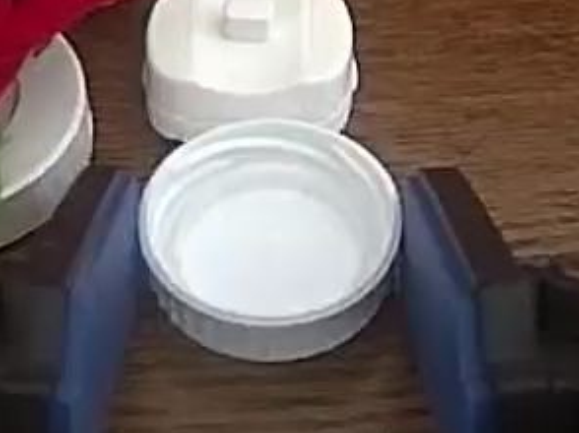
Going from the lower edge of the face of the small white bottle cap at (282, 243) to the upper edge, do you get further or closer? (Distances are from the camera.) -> Further.
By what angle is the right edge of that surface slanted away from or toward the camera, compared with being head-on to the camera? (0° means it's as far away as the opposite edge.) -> 6 degrees toward the camera.
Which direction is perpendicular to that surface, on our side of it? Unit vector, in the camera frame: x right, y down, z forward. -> (-0.09, -0.46, -0.88)
